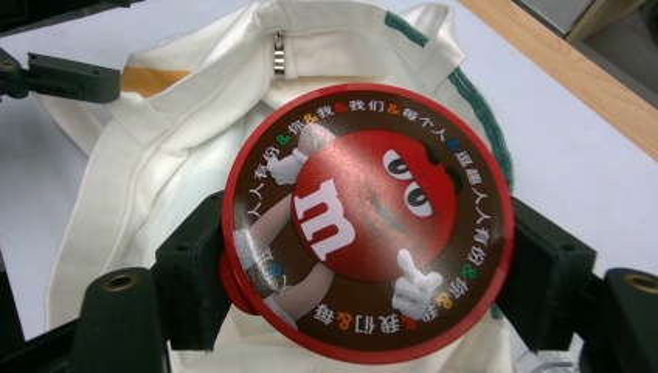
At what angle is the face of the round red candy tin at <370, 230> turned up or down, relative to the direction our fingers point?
Up by 34 degrees
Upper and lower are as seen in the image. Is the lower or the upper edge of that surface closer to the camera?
Lower
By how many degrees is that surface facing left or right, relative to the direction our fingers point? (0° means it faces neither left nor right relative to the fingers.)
0 degrees
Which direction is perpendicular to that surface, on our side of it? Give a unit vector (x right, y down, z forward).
[0.00, -0.27, -0.96]
